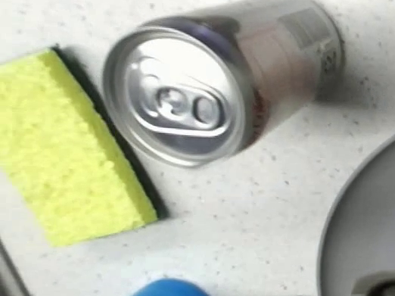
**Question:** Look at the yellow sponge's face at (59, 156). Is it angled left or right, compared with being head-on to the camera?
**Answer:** left

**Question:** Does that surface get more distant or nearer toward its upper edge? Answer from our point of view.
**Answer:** nearer

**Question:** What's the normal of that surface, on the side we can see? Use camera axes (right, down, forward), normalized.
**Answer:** [-0.49, 0.34, -0.80]

